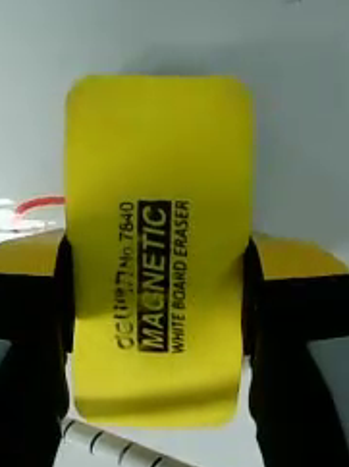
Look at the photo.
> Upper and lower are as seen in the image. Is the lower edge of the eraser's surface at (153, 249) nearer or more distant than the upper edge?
more distant
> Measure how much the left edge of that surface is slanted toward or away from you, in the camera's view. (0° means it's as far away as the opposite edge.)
toward by 1°
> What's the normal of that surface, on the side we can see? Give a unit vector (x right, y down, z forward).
x=0.07, y=0.19, z=-0.98
